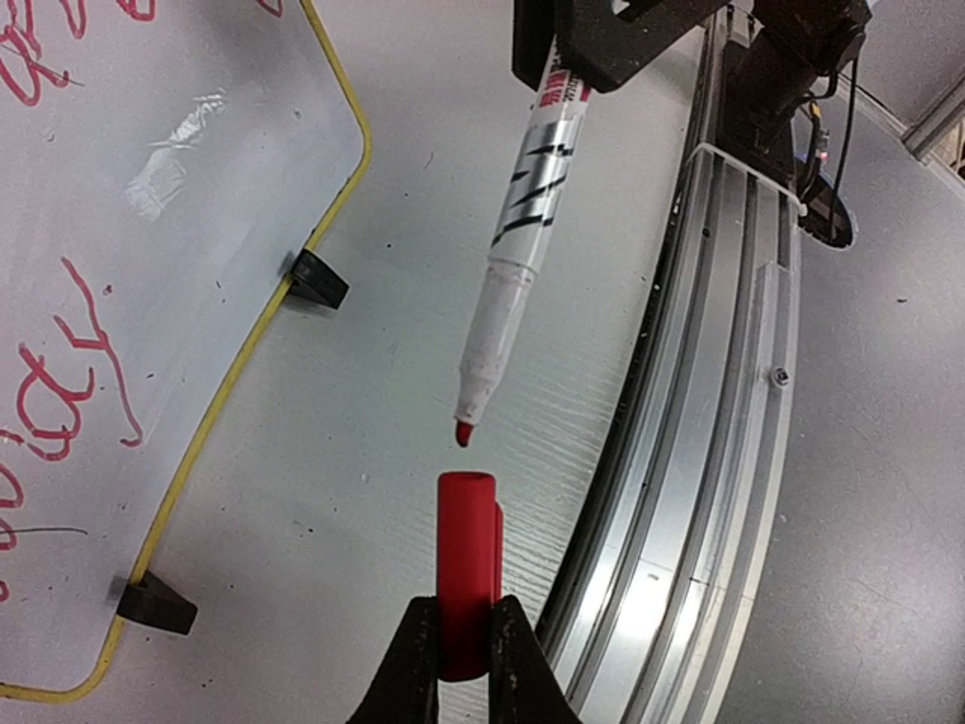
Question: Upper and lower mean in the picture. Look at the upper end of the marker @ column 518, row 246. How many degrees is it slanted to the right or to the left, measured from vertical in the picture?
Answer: 16° to the right.

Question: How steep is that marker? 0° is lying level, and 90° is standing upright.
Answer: 25°.

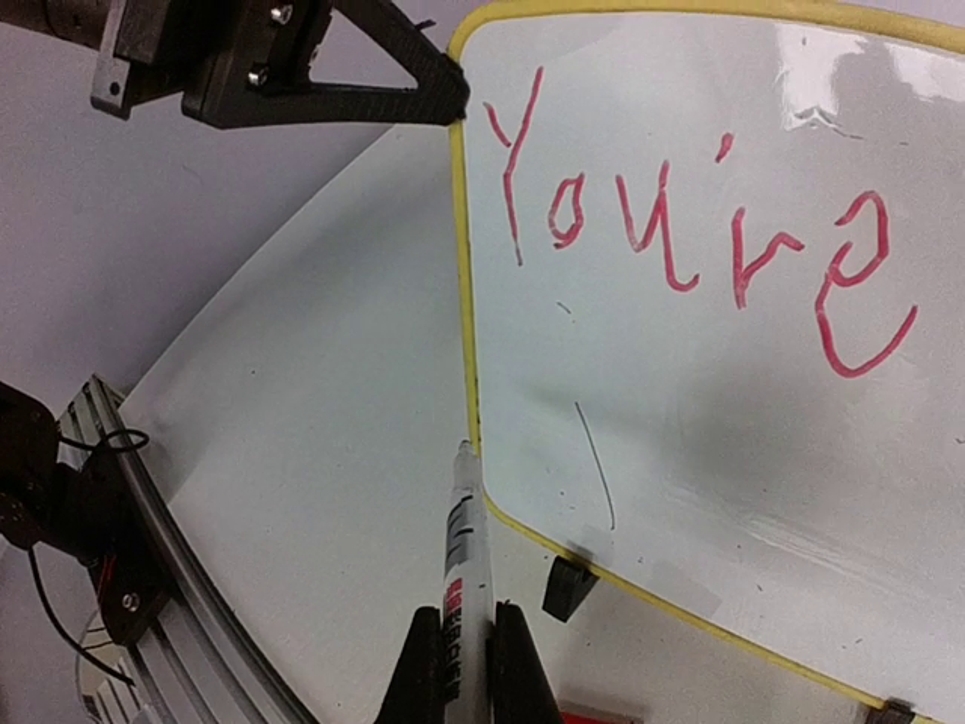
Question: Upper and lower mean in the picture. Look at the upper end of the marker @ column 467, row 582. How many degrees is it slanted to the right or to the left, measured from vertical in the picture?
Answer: 1° to the right.

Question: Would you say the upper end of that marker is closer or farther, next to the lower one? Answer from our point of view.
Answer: Farther.

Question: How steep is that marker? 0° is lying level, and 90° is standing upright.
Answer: 34°.

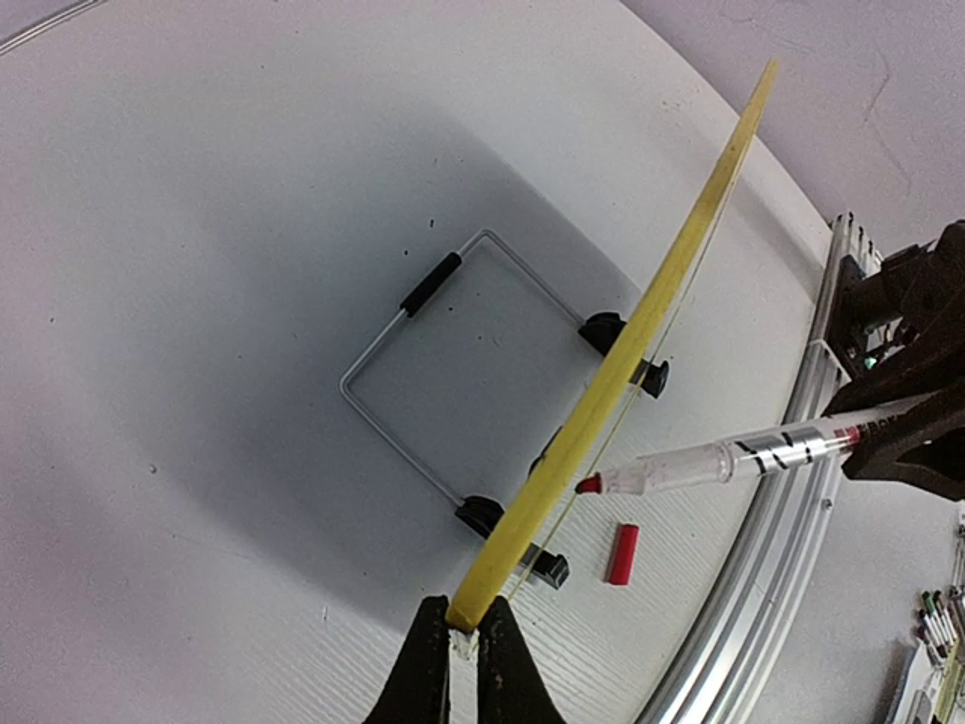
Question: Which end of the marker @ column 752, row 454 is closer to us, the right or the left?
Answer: The left end.

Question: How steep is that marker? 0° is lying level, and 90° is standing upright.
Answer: 20°.

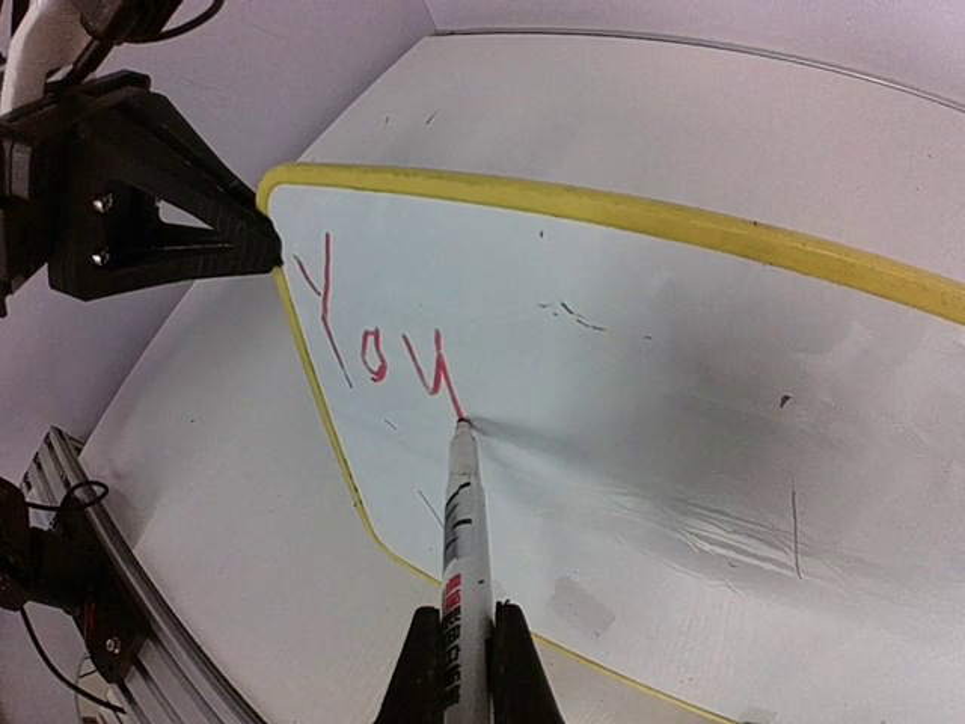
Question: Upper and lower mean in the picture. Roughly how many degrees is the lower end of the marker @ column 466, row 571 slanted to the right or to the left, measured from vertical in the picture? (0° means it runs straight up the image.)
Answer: 0°.

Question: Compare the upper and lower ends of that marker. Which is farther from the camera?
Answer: The upper end.

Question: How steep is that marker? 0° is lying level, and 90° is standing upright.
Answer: 33°.

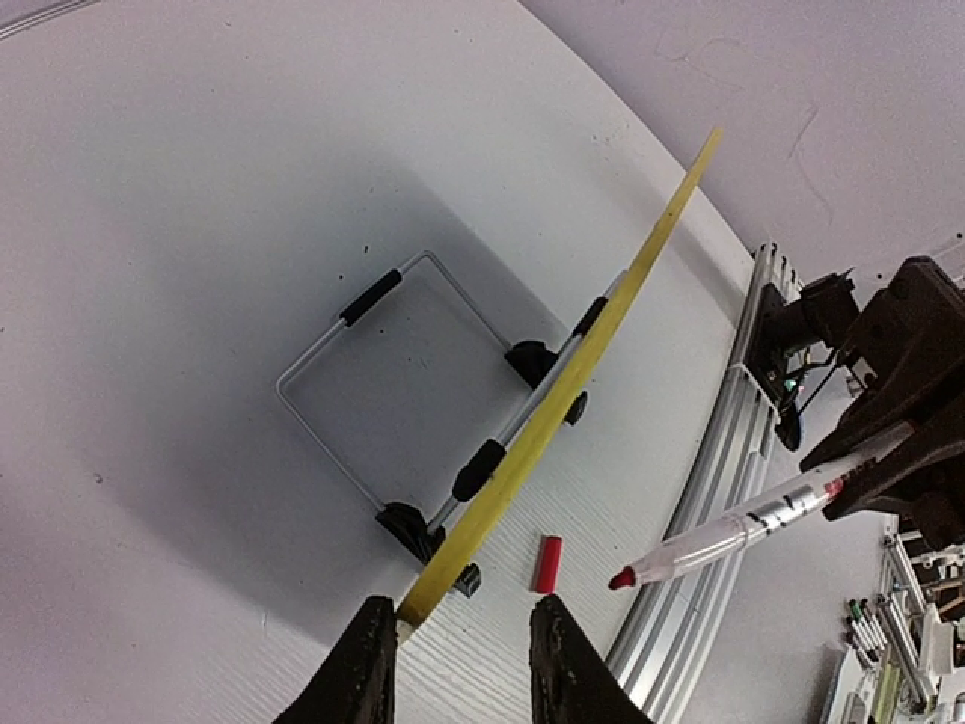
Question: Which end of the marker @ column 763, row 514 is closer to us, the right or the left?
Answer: The left end.

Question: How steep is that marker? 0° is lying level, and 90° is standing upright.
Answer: 17°.

